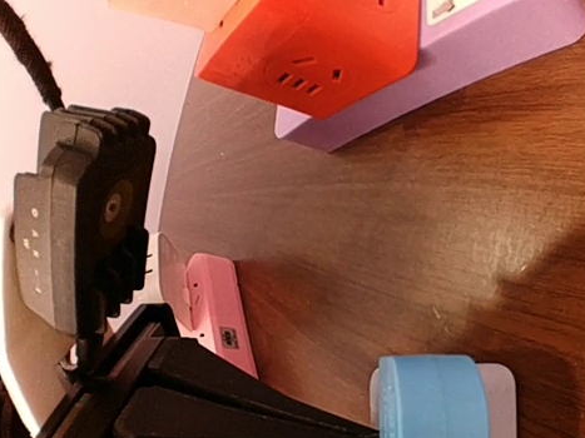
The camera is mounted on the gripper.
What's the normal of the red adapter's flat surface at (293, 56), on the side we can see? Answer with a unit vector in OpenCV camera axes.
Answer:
x=-0.08, y=0.97, z=-0.23
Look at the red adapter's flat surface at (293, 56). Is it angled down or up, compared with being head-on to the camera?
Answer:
Down.
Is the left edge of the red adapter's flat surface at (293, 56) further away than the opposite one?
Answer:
Yes.
